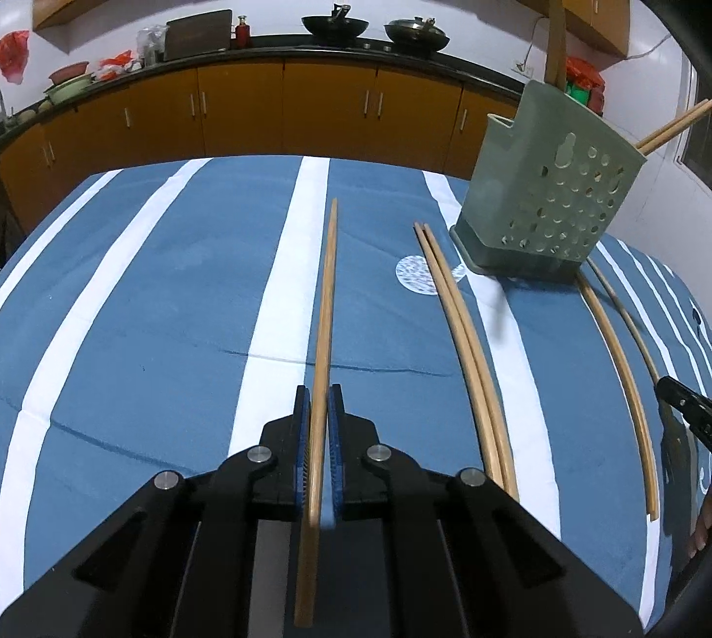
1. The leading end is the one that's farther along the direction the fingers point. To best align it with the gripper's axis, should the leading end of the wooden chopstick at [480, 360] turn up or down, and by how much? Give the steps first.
Ends: upper [424, 224]; lower [513, 502]
Axis, lower to upper (right, down, forward): [-0.09, -0.78, 0.62]
Fingers: [-0.13, -0.27, 0.96]
Result: Turn it down by 36 deg.
